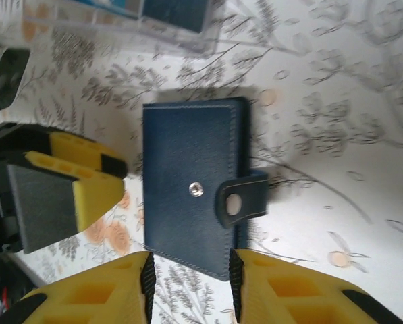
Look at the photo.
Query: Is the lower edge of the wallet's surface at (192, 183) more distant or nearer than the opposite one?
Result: more distant
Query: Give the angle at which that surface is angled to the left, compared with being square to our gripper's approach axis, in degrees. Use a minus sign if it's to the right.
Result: 39
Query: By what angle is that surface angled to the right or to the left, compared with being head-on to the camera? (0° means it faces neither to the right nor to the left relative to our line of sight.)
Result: left by 37 deg
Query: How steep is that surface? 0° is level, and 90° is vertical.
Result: 1 deg
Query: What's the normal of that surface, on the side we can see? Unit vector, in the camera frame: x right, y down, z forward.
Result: x=-0.56, y=0.09, z=-0.82
